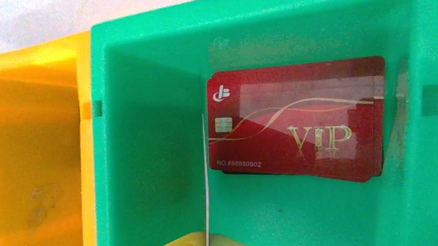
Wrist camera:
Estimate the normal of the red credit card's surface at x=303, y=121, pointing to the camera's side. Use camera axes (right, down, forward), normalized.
(-0.46, -0.02, -0.89)
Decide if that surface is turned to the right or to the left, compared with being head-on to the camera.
Left
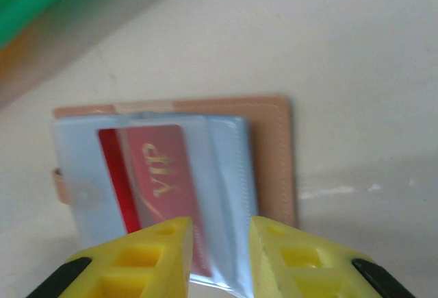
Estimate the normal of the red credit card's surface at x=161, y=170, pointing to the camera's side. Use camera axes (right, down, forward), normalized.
(-0.44, 0.30, -0.85)
